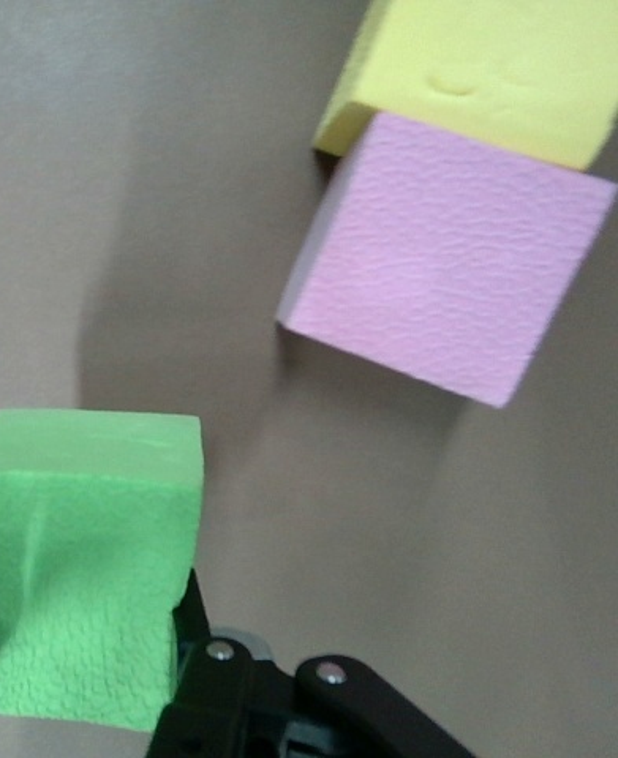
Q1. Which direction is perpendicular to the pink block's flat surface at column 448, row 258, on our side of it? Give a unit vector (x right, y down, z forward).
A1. (0.18, 0.13, -0.98)

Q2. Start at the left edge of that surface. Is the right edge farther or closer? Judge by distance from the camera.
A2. Farther.

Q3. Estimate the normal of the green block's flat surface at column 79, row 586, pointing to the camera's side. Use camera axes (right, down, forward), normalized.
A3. (0.20, 0.18, -0.96)

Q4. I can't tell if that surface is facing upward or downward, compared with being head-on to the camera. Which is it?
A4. Down.

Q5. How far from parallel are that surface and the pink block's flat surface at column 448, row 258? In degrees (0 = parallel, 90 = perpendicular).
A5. 3 deg.

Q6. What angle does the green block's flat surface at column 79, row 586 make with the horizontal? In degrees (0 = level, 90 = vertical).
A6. 1 deg.

